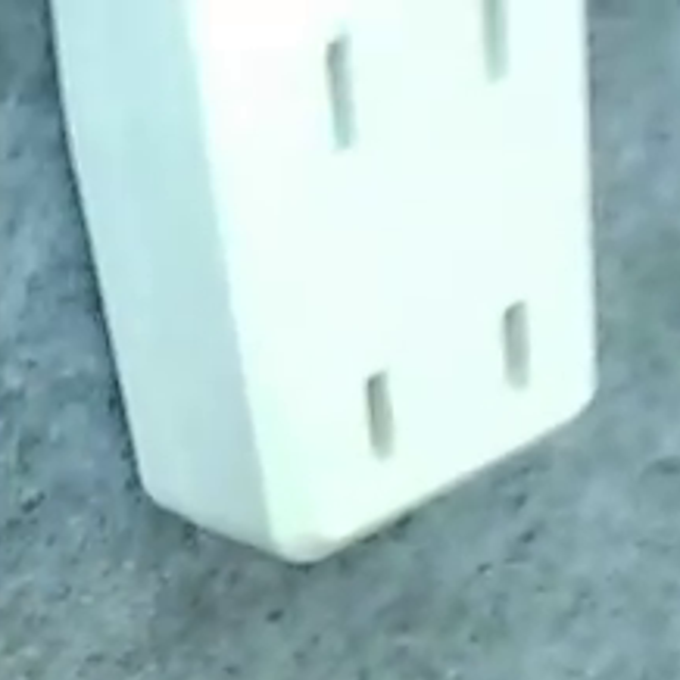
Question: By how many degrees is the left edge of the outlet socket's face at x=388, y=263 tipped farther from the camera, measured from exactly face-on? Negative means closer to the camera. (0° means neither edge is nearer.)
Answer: -41

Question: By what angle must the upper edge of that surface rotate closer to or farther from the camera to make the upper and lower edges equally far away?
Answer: Turn it farther from the camera by 10°.

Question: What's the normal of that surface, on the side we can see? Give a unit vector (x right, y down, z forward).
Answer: x=0.62, y=0.17, z=-0.76

